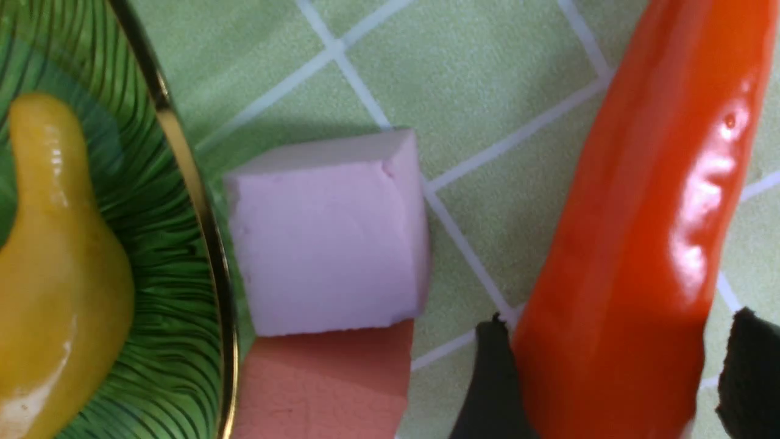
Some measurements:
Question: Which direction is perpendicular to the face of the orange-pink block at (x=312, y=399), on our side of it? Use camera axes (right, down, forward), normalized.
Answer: x=-0.13, y=0.29, z=-0.95

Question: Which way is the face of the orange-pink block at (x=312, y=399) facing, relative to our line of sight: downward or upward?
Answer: Down

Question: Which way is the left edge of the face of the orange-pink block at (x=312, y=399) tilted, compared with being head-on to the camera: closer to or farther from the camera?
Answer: Farther

